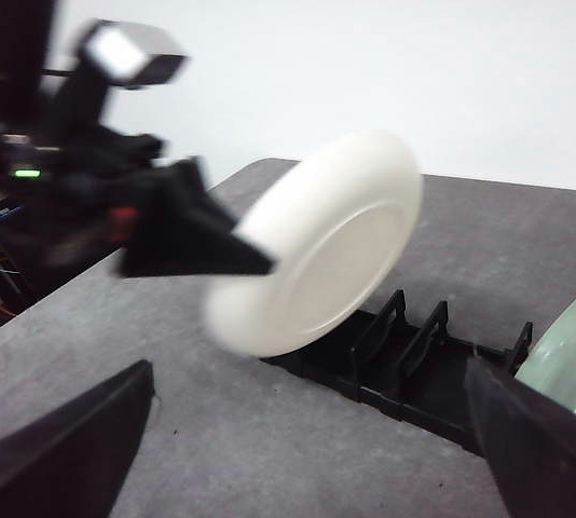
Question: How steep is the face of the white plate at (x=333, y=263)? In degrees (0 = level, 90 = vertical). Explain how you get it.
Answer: Normal (right, down, forward): [0.65, 0.58, -0.49]
Up: [-0.27, -0.80, -0.54]
Result: 68°

